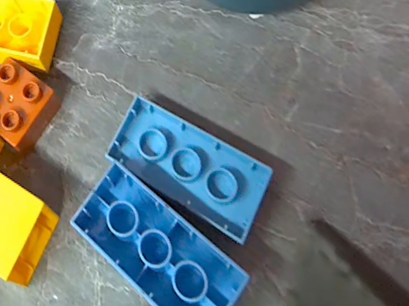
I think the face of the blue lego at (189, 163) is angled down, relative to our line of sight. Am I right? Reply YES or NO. NO
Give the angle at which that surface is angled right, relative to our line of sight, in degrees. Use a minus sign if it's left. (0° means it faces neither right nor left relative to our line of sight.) -3
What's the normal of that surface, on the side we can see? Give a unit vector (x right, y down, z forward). x=-0.02, y=-0.25, z=-0.97
